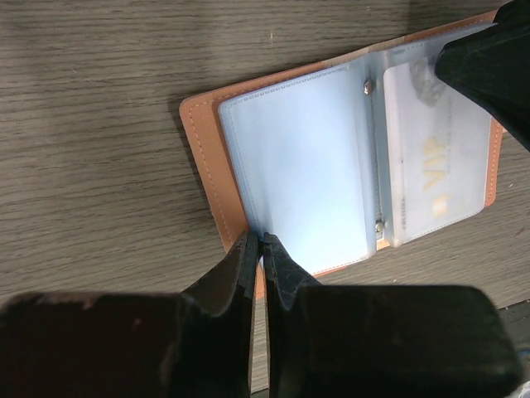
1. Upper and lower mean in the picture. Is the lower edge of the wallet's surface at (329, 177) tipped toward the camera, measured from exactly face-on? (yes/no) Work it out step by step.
Normal (right, down, forward): (0.25, 0.39, -0.89)
Result: No
